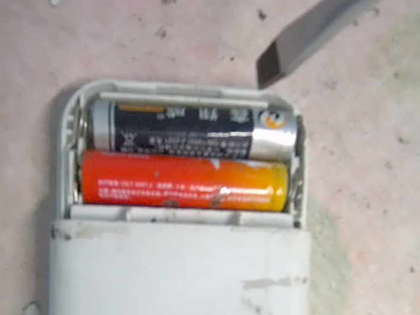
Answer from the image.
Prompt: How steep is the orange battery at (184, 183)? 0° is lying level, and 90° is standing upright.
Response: 2 degrees

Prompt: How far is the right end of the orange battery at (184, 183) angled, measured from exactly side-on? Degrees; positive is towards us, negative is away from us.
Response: -6

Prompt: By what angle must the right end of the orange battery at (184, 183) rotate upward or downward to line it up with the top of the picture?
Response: turn it up by 4 degrees

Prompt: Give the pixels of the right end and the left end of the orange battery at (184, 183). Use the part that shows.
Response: (287, 191) and (81, 176)

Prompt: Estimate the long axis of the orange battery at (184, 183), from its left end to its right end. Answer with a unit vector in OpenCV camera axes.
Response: [0.98, 0.08, 0.15]

